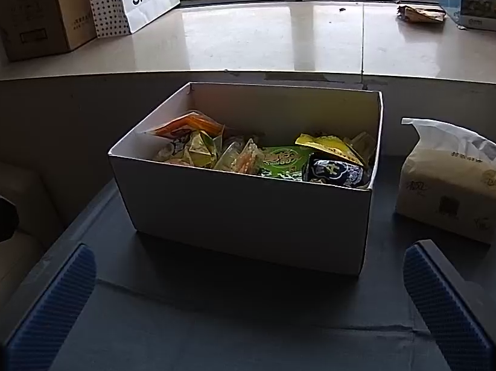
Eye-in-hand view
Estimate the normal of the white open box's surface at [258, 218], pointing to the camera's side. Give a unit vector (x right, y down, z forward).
(-0.34, 0.62, -0.71)

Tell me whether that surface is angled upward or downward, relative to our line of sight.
down

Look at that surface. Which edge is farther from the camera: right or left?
left

